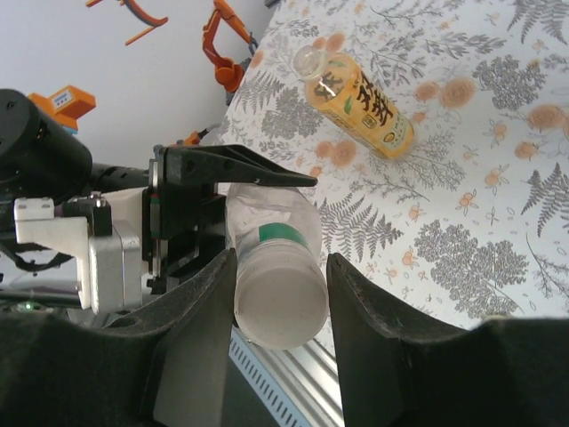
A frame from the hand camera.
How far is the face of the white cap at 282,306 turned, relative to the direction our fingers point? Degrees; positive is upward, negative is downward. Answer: 37
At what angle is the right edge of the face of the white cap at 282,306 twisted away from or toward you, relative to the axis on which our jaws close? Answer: 3 deg away
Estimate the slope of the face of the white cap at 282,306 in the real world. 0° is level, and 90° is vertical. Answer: 53 deg
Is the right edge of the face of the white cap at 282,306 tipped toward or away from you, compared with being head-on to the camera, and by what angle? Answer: 3 deg away
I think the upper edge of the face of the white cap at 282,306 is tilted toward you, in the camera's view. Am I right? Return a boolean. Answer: true
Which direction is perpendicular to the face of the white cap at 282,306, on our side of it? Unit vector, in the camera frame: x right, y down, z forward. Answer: (0.05, 0.22, -0.97)
